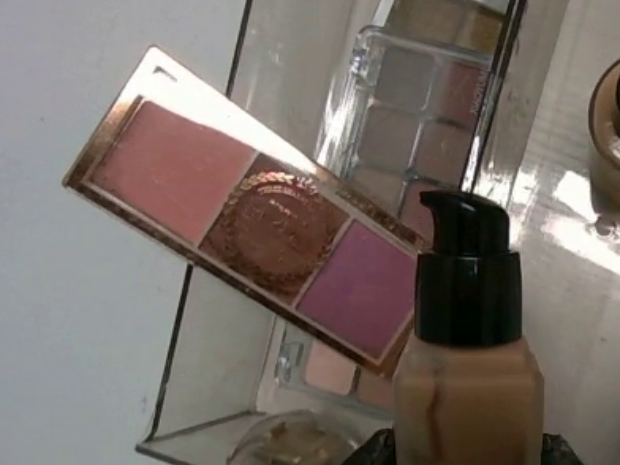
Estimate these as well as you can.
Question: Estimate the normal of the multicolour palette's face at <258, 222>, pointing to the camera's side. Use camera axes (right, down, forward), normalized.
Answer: [0.03, 0.00, -1.00]

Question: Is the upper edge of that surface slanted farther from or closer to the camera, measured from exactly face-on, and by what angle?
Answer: Farther by 1°

